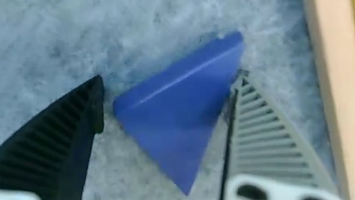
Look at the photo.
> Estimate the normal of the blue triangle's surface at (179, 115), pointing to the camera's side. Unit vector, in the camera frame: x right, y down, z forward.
(0.16, 0.61, -0.78)
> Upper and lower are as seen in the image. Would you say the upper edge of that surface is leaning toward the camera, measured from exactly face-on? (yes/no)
yes
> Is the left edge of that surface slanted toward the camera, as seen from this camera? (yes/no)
yes
